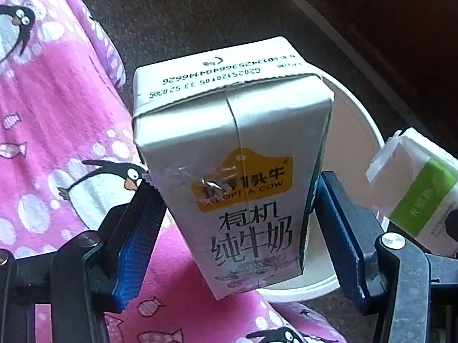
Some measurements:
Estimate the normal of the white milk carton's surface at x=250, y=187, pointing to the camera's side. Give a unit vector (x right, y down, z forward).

[0.22, 0.73, -0.64]

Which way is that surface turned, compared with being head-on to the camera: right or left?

Right

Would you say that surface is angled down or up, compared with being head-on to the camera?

Down

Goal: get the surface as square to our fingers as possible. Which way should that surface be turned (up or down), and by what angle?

Turn it 21° up

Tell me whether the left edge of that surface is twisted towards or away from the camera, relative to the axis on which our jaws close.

Towards the camera

